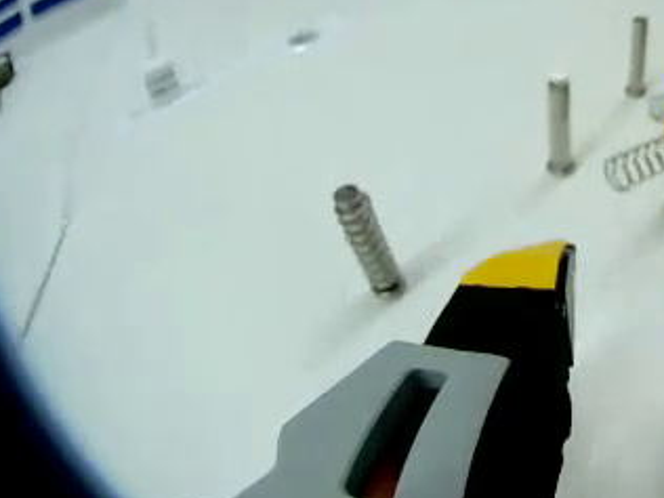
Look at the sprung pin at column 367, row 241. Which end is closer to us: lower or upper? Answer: upper
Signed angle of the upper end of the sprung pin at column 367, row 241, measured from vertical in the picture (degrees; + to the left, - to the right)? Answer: 24
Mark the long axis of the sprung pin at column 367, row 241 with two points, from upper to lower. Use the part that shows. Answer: column 343, row 185 and column 394, row 295
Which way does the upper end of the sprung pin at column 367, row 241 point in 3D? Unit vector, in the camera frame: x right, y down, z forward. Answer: (-0.33, -0.66, -0.67)
